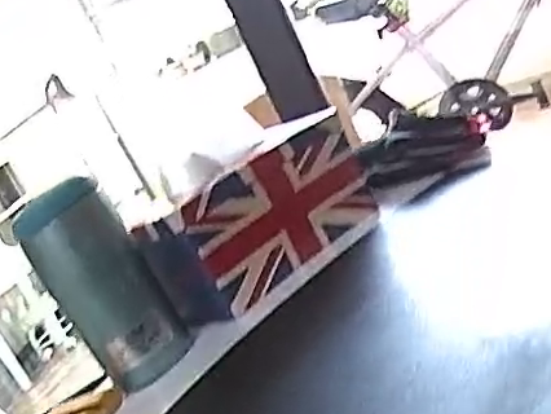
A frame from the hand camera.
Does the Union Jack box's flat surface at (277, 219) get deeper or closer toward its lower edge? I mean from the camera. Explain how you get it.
Normal (right, down, forward): [0.58, -0.14, -0.80]
Result: Closer.
